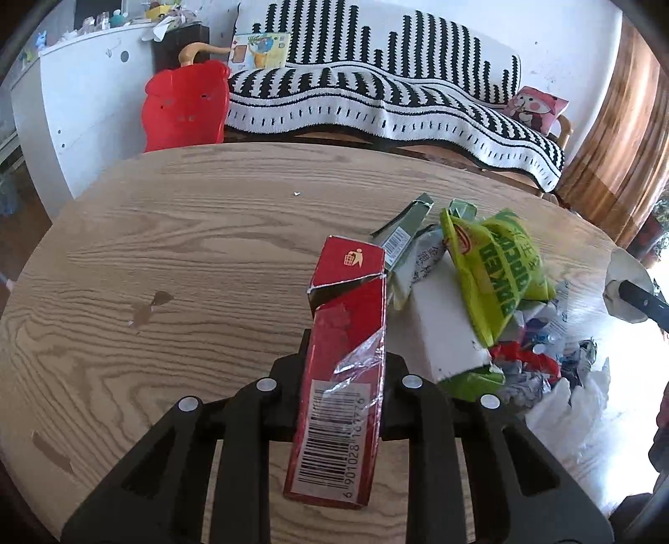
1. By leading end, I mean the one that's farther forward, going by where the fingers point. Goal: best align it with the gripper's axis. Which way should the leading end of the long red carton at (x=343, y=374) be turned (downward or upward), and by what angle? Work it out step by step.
Ends: upper (x=357, y=238); lower (x=325, y=506)
Axis, lower to upper (right, down, forward): (0.12, -0.79, 0.59)
Fingers: (-0.01, -0.27, 0.96)
Result: turn it 38 degrees down
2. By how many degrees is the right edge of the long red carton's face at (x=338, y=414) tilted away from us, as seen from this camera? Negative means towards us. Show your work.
Normal (right, down, forward): (-0.01, -0.62, -0.79)
Result: 0
